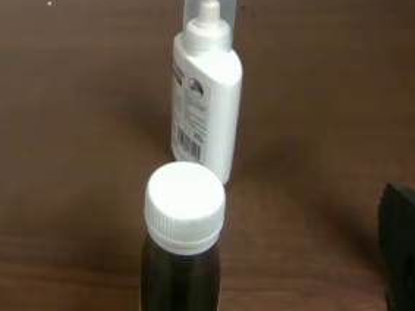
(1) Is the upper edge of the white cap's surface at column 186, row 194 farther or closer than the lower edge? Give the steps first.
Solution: Normal (right, down, forward): (0.09, -0.73, -0.67)
Result: Farther.
